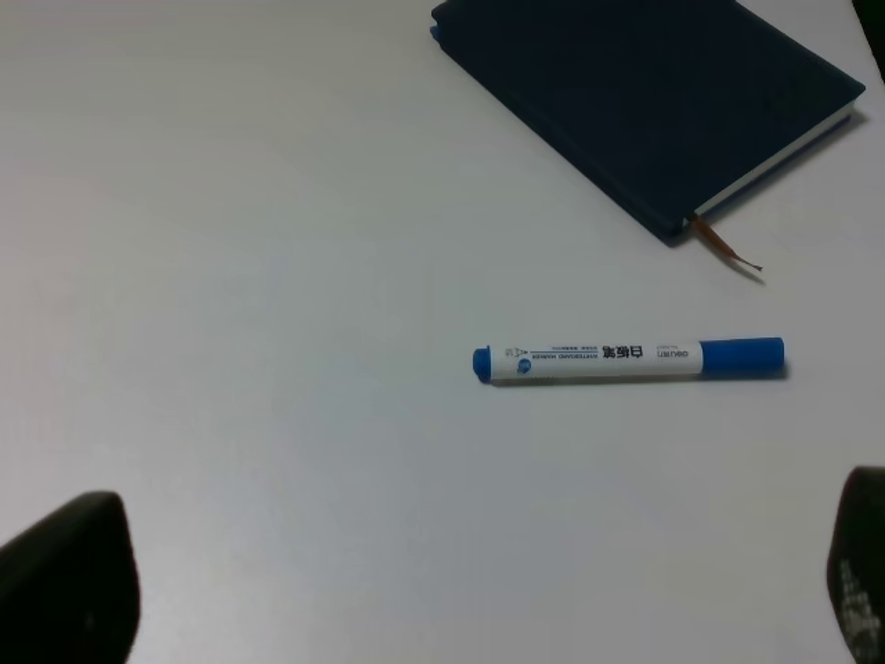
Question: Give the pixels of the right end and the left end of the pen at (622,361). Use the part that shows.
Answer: (783,354) and (473,367)

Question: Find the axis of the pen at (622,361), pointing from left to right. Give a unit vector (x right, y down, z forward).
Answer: x=1.00, y=-0.04, z=0.05

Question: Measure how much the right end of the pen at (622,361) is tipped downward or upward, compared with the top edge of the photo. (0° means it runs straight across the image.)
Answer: up by 2 degrees

